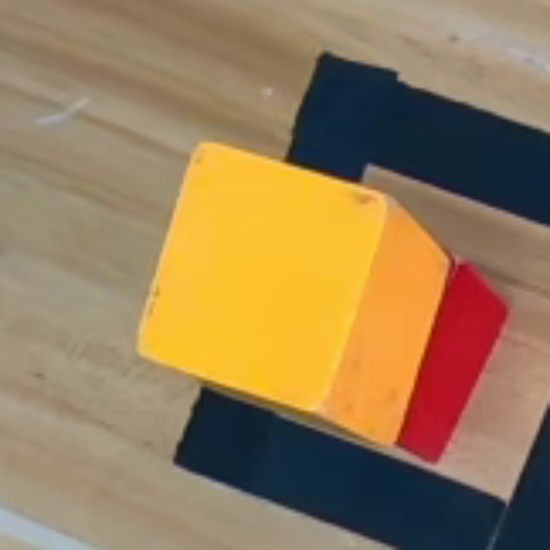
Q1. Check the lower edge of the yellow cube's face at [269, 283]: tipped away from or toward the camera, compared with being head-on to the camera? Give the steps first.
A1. Normal (right, down, forward): (-0.43, -0.23, -0.87)
Result: Toward the camera

